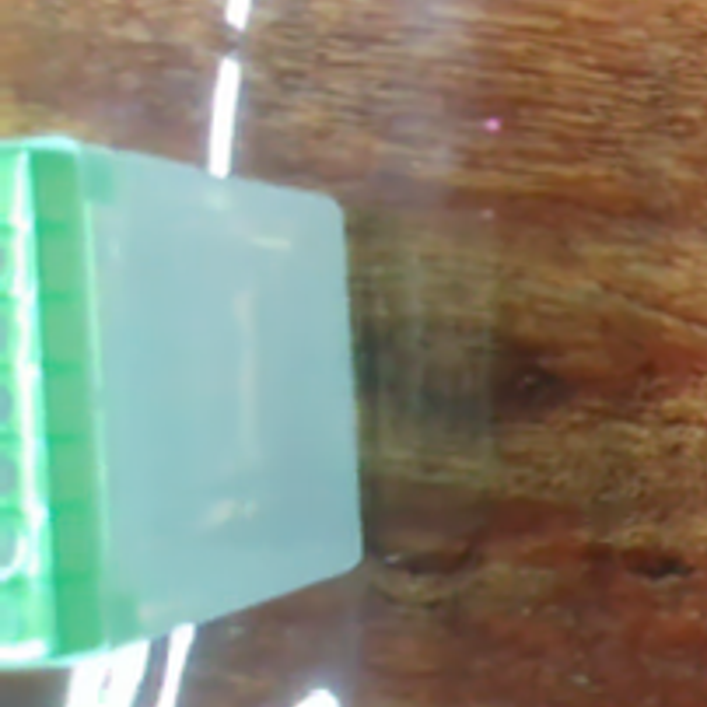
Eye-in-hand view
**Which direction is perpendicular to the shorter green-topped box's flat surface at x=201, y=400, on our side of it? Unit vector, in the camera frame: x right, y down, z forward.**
(0.89, -0.06, -0.45)

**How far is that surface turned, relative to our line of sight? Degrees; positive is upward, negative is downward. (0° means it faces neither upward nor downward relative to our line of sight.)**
6

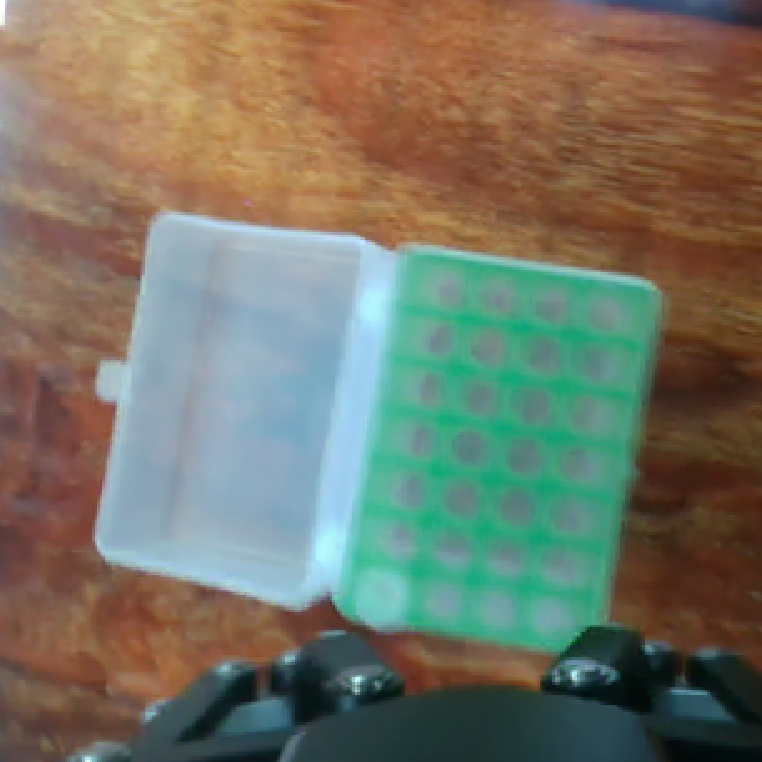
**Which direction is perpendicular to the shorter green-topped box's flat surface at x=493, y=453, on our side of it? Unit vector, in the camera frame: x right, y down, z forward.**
(-0.08, 0.02, -1.00)

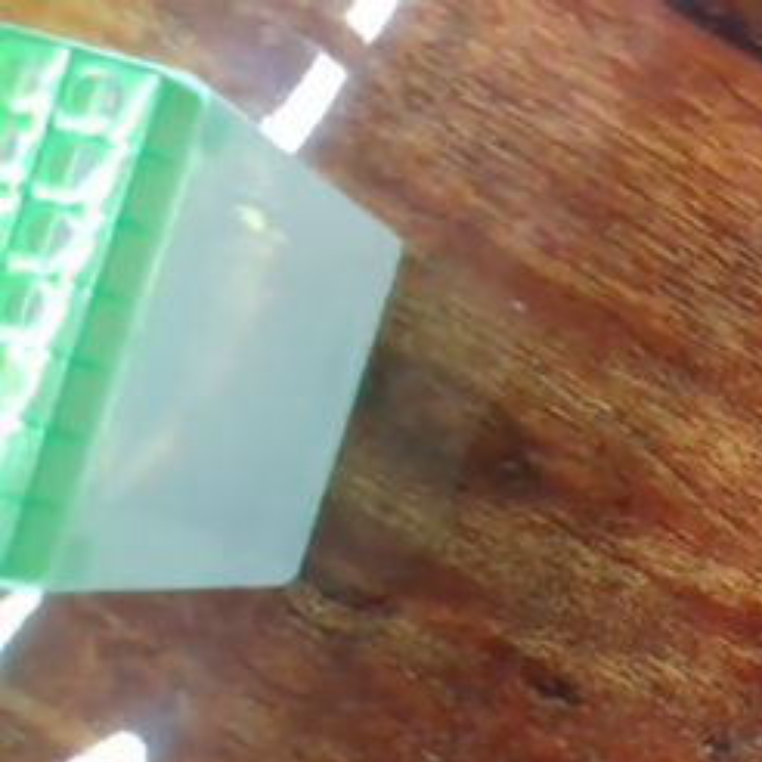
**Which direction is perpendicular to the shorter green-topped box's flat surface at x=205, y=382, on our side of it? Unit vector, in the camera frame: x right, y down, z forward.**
(0.88, 0.27, -0.39)

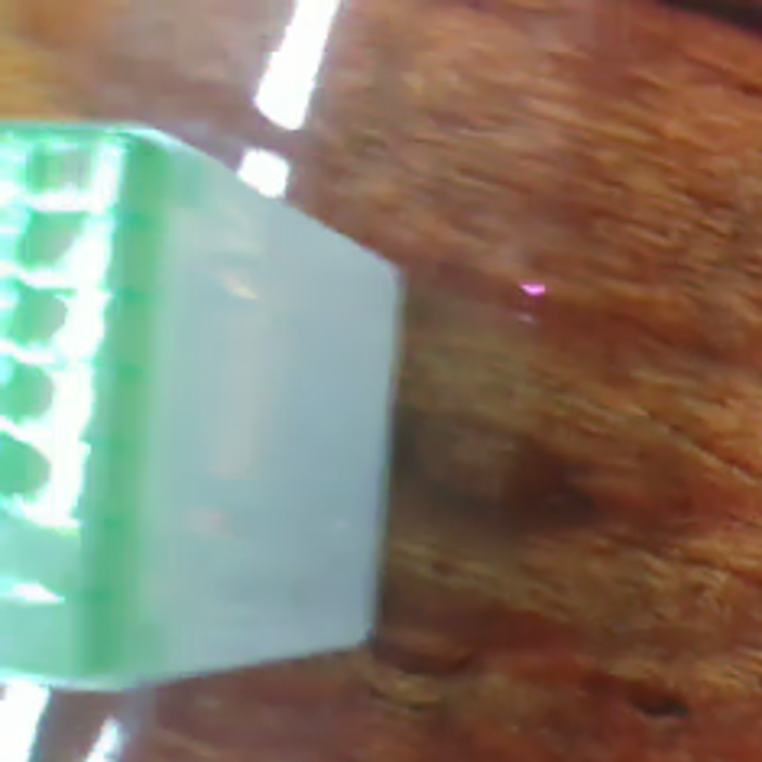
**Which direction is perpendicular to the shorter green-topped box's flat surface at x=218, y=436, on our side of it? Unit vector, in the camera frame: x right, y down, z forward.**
(0.92, 0.06, -0.40)

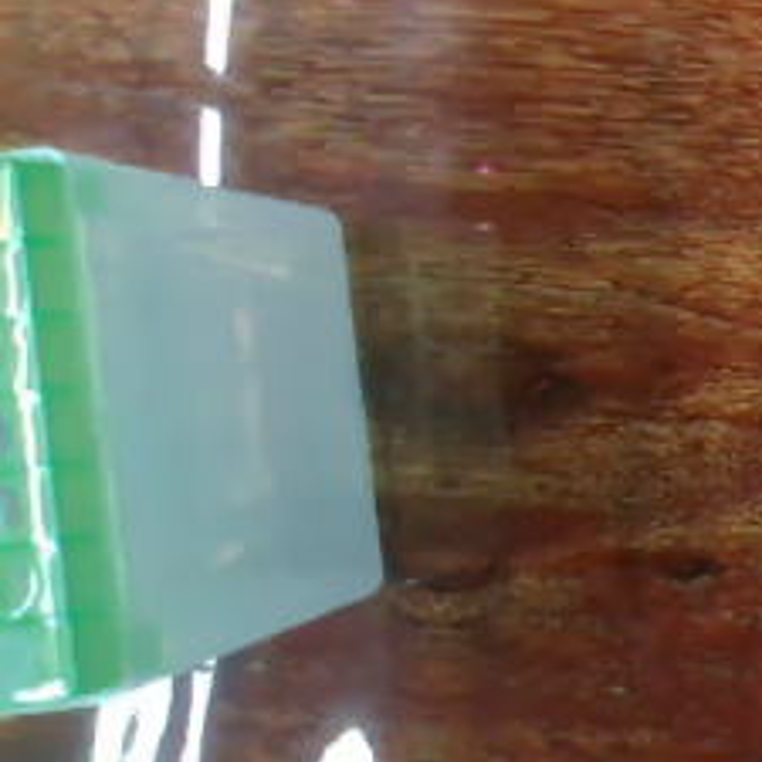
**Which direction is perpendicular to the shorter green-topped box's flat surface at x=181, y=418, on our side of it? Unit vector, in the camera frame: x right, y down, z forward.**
(0.88, -0.17, -0.44)

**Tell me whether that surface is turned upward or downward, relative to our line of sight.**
Upward.

